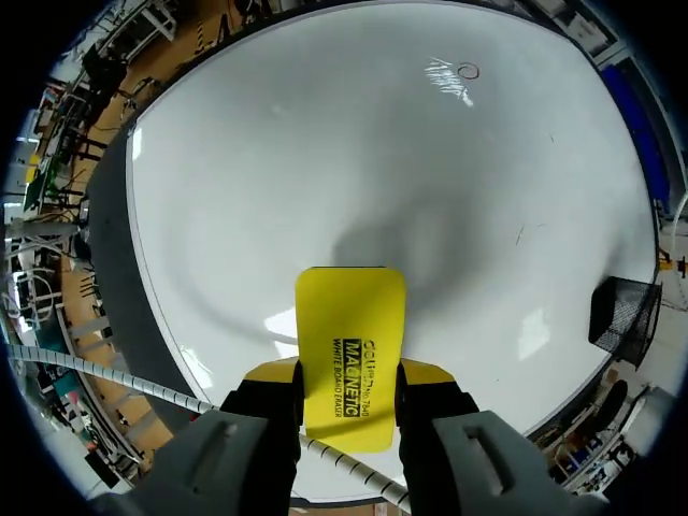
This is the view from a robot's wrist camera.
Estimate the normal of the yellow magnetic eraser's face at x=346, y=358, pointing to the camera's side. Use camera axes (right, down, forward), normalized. x=-0.03, y=-0.02, z=-1.00
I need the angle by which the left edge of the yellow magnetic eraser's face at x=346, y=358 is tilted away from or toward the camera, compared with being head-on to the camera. away by 1°
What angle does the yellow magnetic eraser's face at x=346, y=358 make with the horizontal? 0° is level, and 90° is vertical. 5°
